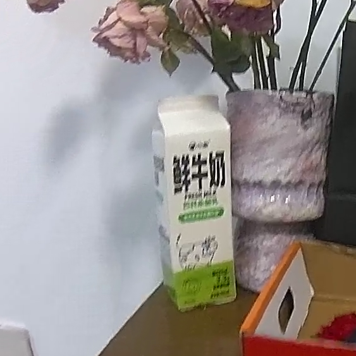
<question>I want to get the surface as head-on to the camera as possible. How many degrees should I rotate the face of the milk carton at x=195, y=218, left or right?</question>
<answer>turn it 17° left</answer>
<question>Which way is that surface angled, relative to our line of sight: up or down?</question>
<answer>down</answer>
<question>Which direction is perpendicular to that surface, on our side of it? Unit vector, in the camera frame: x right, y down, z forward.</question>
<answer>[0.24, 0.14, -0.96]</answer>
